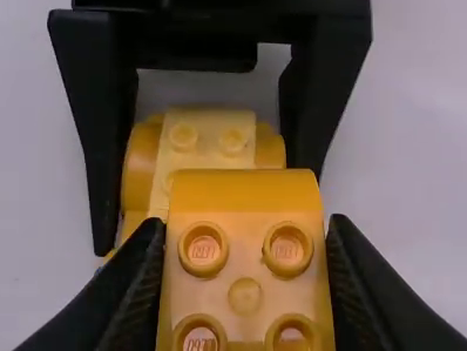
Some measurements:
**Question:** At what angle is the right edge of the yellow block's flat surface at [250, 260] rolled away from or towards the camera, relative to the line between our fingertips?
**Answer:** Away by 4°.

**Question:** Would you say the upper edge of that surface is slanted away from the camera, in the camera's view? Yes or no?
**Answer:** Yes.

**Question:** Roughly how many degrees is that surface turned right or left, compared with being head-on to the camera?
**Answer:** Right by 4°.

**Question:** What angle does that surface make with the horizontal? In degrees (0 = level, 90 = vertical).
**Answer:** 5°.

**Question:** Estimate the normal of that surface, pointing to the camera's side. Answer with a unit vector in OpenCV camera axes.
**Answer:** x=0.03, y=-0.40, z=-0.92

